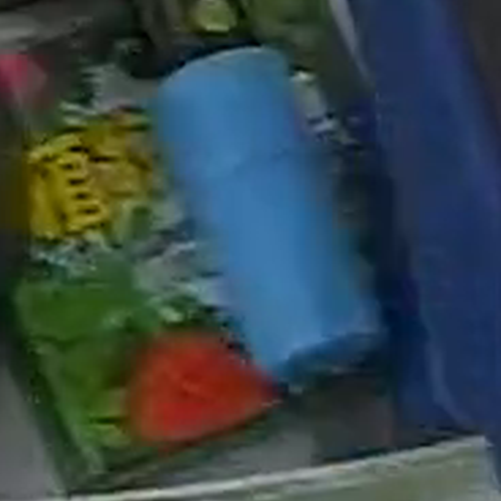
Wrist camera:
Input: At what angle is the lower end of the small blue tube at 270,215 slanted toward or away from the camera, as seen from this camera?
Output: 13° toward
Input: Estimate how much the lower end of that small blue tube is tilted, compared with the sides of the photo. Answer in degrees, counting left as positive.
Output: -20
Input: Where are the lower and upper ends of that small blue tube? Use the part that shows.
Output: 329,376 and 212,52
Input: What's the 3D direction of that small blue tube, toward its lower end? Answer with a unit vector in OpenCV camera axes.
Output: (0.32, 0.93, -0.20)
